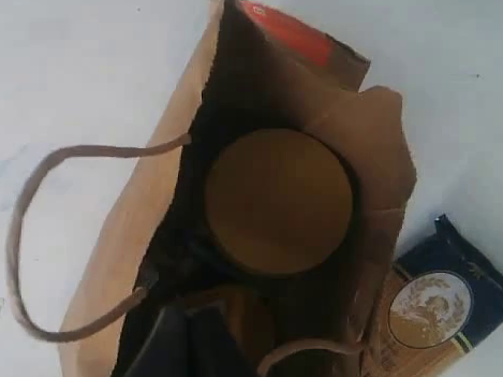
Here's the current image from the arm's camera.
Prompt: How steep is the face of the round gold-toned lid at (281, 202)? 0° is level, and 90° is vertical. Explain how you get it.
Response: Normal (right, down, forward): [0.04, -0.32, -0.95]
Up: [0.00, -0.35, -0.94]
Result: 3 deg

